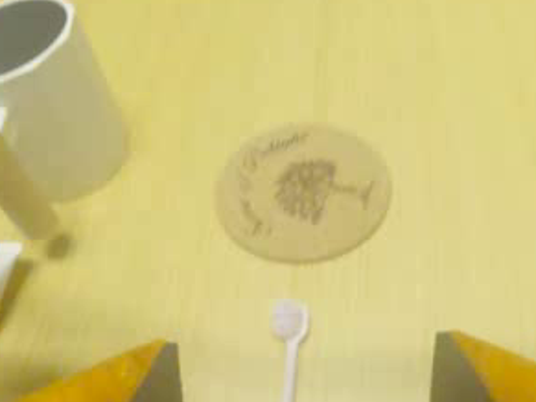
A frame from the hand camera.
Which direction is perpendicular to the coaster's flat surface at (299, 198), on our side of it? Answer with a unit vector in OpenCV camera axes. x=-0.10, y=-0.52, z=-0.85
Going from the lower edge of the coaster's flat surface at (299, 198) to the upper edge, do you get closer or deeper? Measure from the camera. deeper
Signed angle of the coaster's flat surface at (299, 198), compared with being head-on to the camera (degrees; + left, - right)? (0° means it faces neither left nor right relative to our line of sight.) 4
